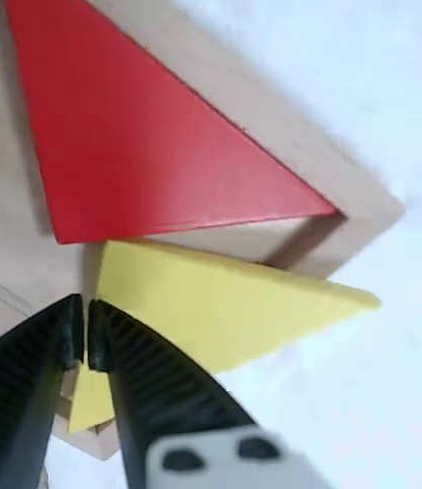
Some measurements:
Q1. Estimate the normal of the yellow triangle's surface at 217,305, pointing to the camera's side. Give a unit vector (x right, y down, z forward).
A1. x=0.01, y=0.52, z=-0.86

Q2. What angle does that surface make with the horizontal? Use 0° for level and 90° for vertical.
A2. 9 degrees

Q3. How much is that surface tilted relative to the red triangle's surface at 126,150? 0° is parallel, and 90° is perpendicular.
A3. 9 degrees

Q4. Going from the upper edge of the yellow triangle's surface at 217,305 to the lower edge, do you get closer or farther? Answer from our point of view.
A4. farther

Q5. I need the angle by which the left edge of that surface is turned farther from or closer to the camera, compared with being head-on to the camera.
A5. closer to the camera by 1 degree

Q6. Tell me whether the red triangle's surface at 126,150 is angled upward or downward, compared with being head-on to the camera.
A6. downward

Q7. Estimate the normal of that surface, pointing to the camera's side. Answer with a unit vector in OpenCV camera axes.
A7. x=0.16, y=0.46, z=-0.87

